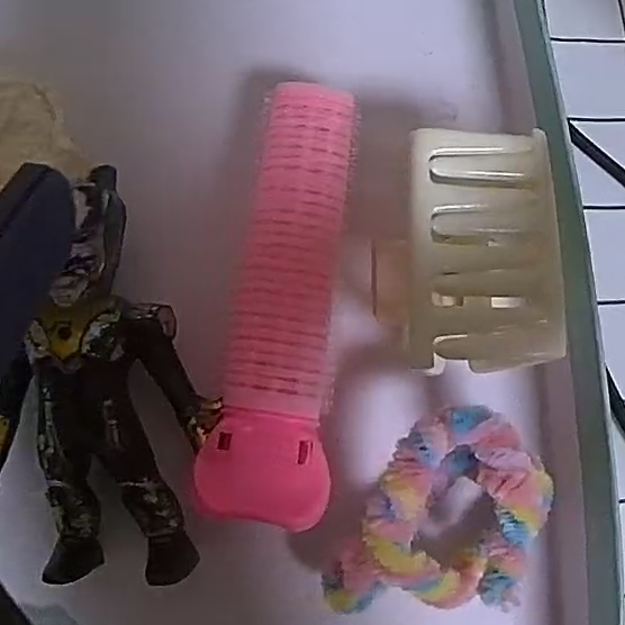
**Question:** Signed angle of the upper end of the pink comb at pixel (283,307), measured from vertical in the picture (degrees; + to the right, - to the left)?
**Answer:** 8

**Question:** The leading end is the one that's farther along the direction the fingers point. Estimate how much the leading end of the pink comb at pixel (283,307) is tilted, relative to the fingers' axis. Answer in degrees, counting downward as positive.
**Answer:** -34

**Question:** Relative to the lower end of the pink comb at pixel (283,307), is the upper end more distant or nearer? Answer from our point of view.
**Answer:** More distant

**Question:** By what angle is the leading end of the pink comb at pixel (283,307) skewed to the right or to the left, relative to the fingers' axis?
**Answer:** 7° to the right

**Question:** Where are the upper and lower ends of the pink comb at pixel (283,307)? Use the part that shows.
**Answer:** (316,84) and (253,525)

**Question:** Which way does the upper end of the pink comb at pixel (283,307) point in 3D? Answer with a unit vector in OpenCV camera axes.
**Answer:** [0.12, -0.97, 0.21]

